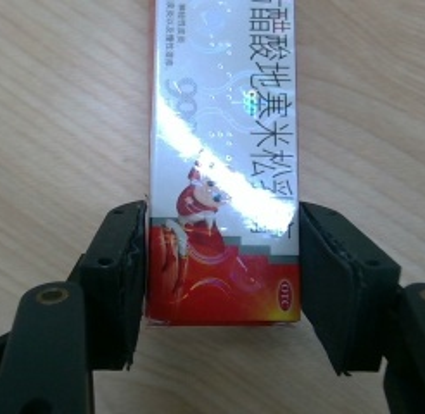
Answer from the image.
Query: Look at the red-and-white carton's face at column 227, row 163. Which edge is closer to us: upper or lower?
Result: Lower
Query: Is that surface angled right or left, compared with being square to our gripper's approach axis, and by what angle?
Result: Left by 1°
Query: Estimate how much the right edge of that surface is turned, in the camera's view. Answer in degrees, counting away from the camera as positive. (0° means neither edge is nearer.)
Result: 5
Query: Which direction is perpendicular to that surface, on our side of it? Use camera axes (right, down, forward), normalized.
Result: x=0.05, y=-0.09, z=-0.99
